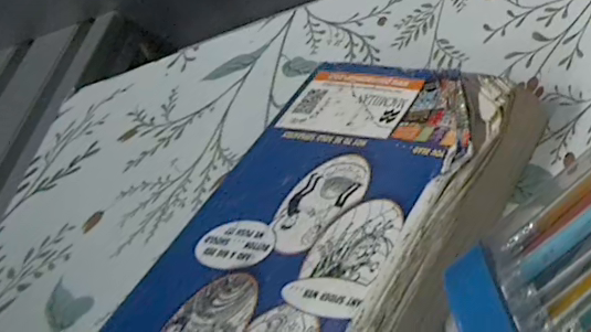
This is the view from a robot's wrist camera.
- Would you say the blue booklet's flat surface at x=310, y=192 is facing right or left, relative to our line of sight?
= Left
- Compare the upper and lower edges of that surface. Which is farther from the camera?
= The upper edge
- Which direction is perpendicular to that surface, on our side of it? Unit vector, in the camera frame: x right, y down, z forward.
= x=-0.50, y=-0.57, z=-0.65
